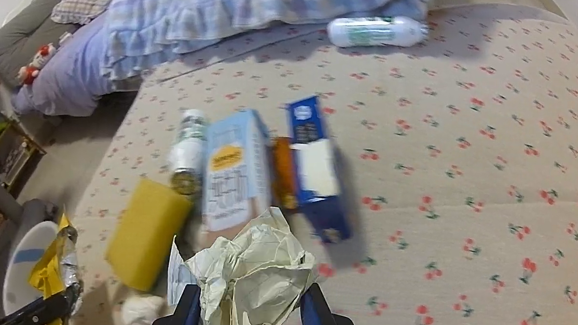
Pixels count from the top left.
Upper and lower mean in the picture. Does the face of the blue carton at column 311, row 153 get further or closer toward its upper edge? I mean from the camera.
Further.
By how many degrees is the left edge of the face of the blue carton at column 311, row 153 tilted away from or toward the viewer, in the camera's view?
Away from the viewer by 18°.
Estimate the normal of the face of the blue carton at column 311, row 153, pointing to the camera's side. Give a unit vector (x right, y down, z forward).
[-0.30, -0.59, -0.75]
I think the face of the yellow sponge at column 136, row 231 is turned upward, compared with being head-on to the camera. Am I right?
Yes.
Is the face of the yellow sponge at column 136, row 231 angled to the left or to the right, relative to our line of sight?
To the left.
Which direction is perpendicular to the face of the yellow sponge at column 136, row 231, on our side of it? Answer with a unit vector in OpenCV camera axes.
[-0.42, -0.44, -0.79]
